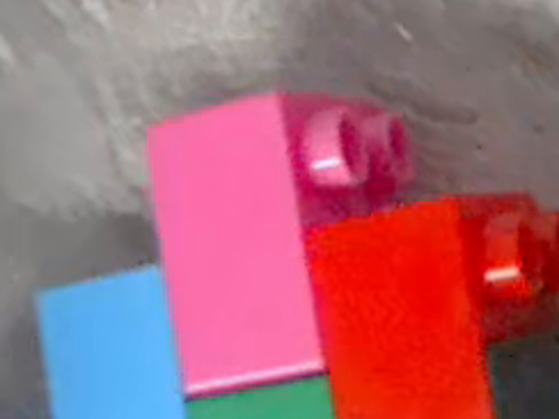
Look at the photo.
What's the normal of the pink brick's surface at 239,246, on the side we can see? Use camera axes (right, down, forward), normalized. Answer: [-0.48, -0.04, -0.88]
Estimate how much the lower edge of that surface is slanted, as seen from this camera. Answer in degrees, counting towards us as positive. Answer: 1
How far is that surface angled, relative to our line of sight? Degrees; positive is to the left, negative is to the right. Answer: 30
